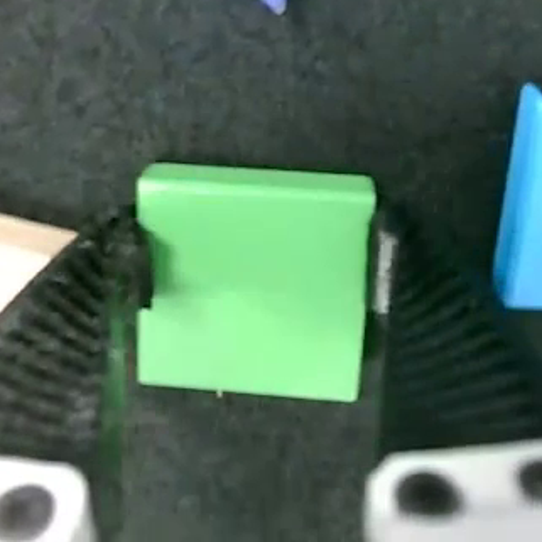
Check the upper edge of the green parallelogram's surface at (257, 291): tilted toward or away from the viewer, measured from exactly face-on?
toward
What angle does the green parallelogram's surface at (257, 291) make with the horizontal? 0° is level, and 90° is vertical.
3°
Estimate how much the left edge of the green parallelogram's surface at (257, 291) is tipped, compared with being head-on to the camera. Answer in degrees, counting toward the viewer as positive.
-5
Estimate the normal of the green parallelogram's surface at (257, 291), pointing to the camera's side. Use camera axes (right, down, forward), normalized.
[-0.07, 0.49, -0.87]
